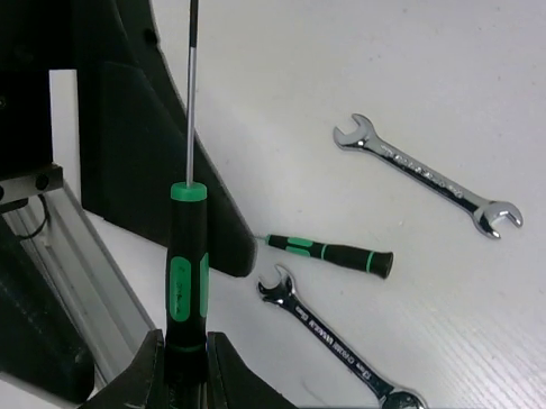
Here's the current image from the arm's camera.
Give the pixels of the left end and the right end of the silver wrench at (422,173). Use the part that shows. (338,121) and (516,231)
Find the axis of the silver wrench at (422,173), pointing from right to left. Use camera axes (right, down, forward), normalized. [-0.69, -0.56, 0.46]
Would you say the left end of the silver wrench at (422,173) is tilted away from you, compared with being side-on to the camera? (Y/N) Y
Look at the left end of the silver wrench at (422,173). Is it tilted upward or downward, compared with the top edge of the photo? upward
